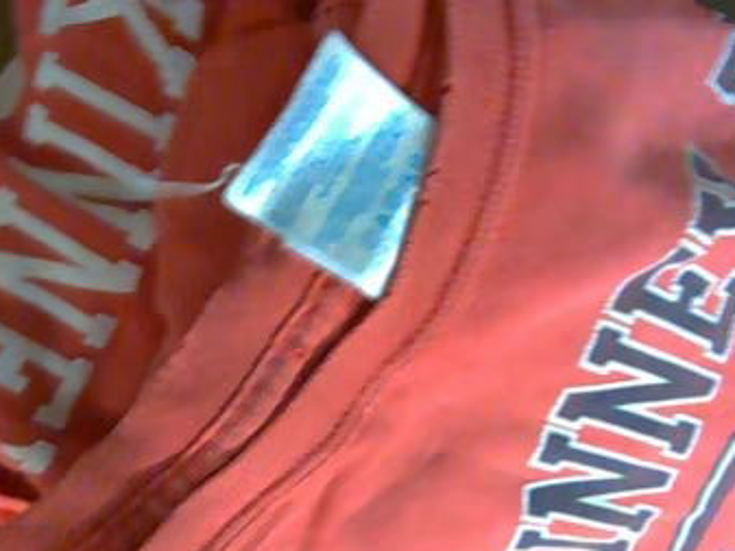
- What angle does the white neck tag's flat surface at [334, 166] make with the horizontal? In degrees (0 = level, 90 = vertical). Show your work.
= Normal (right, down, forward): [0.40, 0.01, -0.92]
Up: [0.23, 0.12, -0.96]
Result: 12 degrees
